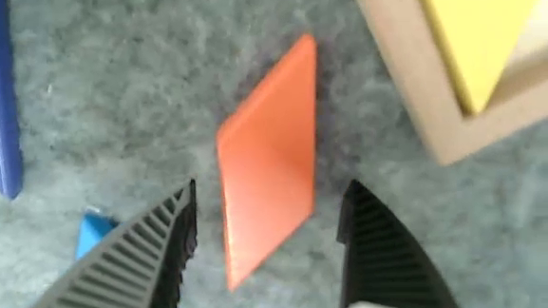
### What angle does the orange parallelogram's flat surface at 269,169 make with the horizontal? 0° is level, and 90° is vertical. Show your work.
Normal (right, down, forward): [0.12, 0.45, -0.89]
Up: [0.08, 0.44, -0.90]
Result: 3°.

